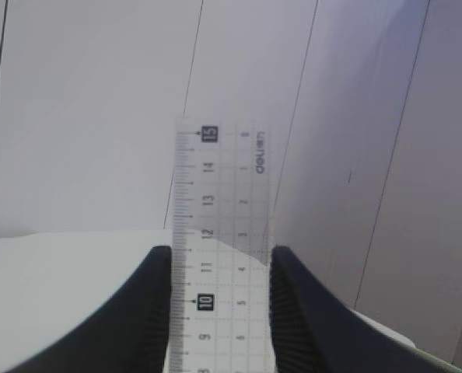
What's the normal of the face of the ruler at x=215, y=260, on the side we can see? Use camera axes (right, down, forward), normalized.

x=0.12, y=-0.02, z=-0.99

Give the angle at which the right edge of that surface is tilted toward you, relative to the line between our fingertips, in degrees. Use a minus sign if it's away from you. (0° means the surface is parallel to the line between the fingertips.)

-5

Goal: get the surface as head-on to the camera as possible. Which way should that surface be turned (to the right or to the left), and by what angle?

turn it 5° left

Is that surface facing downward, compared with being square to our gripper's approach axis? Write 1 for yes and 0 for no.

0

